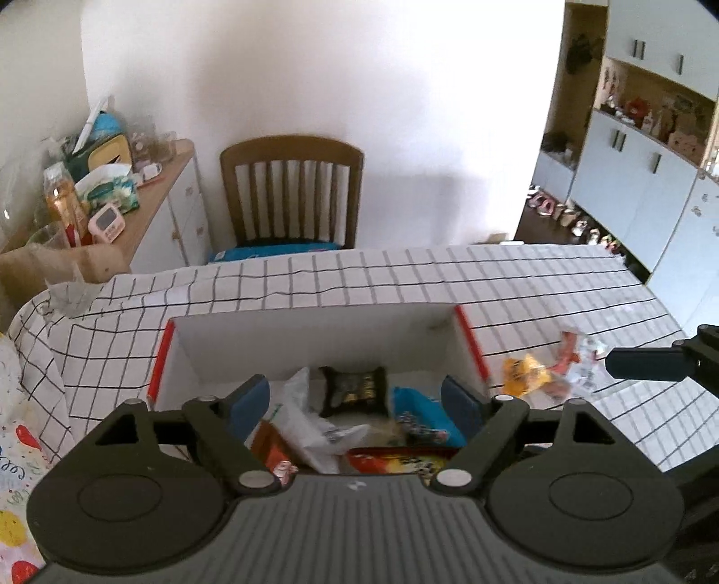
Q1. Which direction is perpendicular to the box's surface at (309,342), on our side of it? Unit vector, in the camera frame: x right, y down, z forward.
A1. (0.13, 0.60, -0.79)

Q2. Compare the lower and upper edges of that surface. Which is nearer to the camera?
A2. The upper edge

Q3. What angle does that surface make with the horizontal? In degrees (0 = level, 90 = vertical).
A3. 84°

